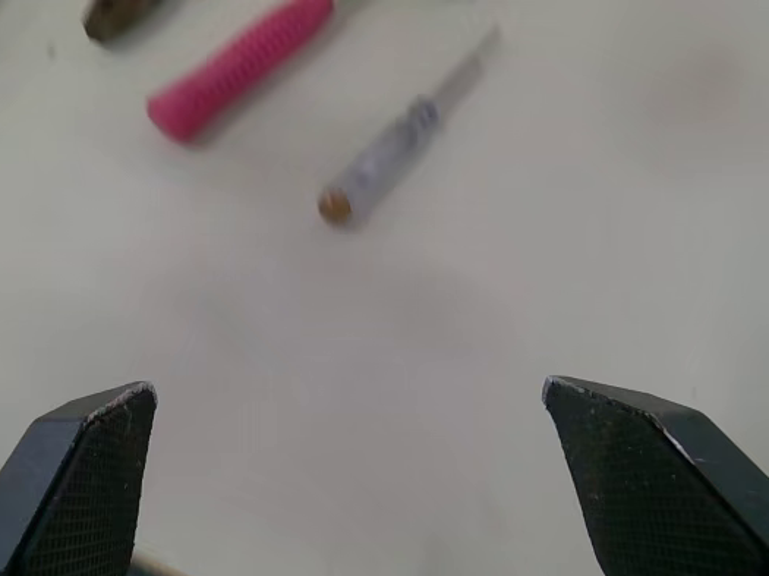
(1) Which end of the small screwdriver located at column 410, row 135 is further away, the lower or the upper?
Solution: The upper end.
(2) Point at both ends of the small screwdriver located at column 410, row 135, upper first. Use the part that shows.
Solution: column 504, row 33 and column 328, row 223
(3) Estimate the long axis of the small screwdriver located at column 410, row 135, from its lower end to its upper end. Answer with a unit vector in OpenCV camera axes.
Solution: [0.54, -0.66, 0.52]
